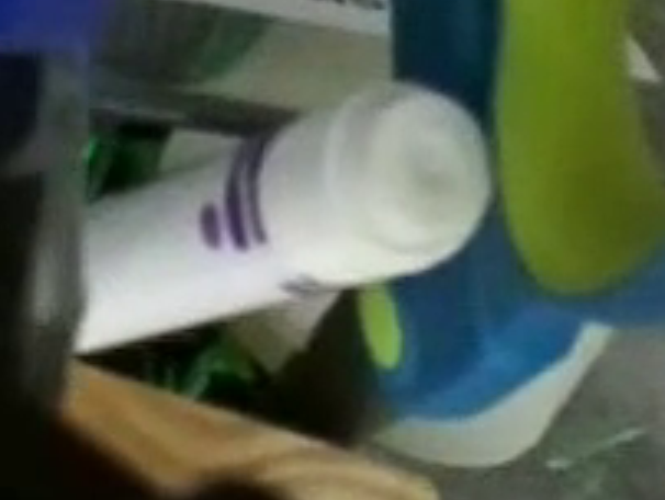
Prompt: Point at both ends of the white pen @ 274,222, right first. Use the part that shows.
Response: 486,147 and 59,298

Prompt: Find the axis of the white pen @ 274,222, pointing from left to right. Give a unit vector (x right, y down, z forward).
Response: x=0.61, y=-0.20, z=-0.77

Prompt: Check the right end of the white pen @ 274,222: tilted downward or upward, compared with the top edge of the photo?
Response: Up

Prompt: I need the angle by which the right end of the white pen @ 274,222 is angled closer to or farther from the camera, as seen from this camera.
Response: 52° closer

